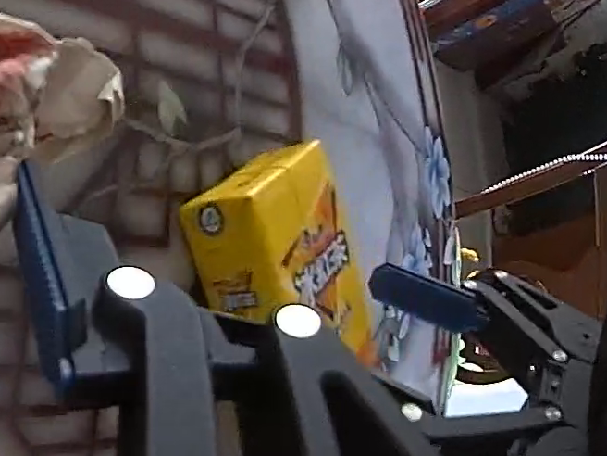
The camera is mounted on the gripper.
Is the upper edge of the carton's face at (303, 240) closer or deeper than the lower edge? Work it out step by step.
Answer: Normal (right, down, forward): (0.82, -0.11, -0.56)
Result: deeper
